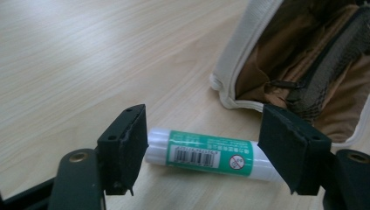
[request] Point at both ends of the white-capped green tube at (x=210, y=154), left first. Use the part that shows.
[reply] (x=146, y=143) and (x=283, y=167)
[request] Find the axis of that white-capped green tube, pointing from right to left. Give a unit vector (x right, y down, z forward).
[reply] x=-0.99, y=-0.17, z=0.02
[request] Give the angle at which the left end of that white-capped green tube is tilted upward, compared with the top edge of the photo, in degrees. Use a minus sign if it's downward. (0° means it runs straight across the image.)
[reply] 10
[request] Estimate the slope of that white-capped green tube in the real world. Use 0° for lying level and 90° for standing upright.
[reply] 0°
